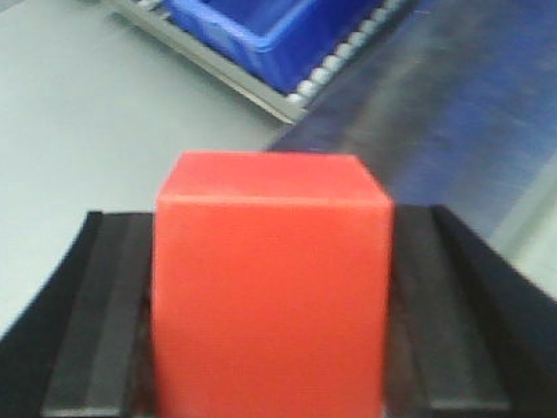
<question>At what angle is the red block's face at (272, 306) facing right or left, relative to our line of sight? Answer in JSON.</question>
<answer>{"direction": "right", "degrees": 6}</answer>
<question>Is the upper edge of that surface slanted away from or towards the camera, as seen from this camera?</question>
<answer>towards</answer>
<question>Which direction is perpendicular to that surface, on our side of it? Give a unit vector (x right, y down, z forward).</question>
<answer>[0.09, 0.44, -0.89]</answer>
